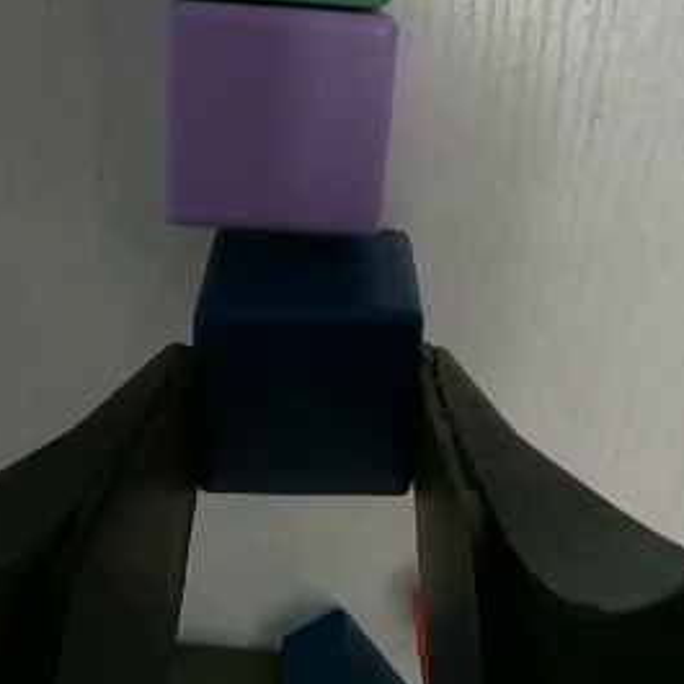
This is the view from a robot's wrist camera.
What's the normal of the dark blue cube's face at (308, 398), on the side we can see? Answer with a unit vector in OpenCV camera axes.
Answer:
x=0.03, y=0.48, z=-0.88
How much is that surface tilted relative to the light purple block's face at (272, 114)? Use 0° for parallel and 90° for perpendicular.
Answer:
2 degrees
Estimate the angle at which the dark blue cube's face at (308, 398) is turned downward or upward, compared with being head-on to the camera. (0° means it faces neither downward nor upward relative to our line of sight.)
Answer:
down by 32 degrees
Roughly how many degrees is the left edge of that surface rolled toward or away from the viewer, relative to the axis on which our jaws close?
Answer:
toward by 2 degrees
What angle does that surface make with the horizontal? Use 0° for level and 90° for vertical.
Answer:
1 degree
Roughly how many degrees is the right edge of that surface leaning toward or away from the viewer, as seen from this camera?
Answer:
0 degrees
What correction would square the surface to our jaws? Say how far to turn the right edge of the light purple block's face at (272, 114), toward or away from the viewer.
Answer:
turn it toward the viewer by 3 degrees
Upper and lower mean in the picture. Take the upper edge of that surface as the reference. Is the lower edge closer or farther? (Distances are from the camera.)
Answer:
farther
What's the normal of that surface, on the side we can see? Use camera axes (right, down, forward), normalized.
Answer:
x=0.04, y=0.45, z=-0.89
